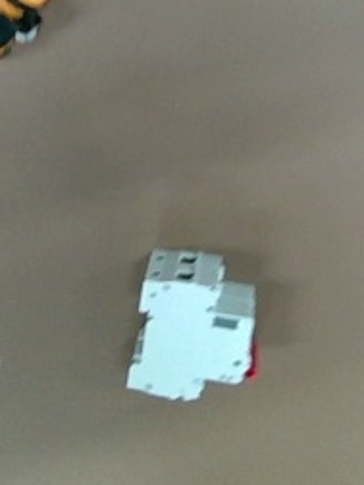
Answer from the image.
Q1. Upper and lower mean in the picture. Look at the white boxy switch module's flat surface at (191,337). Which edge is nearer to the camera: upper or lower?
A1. Upper

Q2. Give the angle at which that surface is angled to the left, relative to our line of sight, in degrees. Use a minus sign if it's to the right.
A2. 5

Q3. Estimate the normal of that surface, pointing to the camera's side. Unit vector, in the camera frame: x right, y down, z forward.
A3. x=-0.09, y=0.48, z=-0.87

